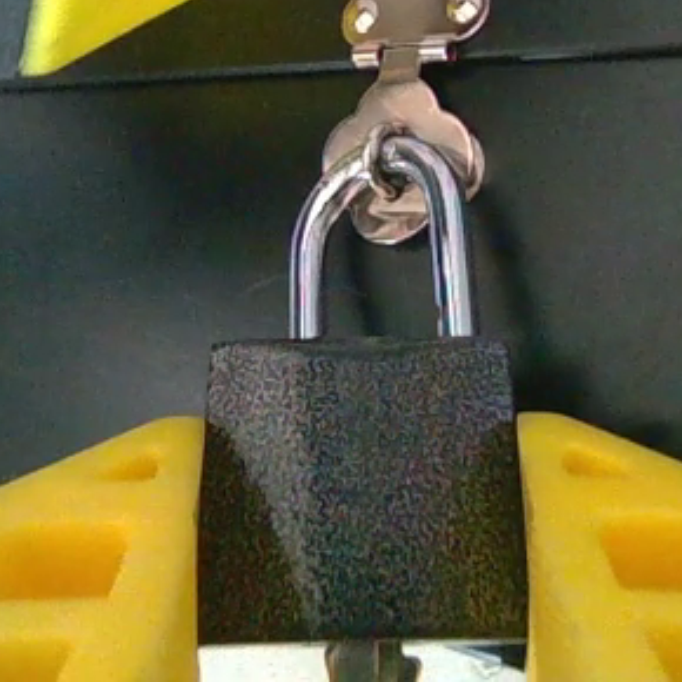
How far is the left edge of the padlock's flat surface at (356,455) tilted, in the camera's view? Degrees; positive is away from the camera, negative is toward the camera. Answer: 5
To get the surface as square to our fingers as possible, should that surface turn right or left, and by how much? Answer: turn it right by 6 deg
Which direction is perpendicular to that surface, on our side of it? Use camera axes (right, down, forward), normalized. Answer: [-0.11, 0.01, -0.99]
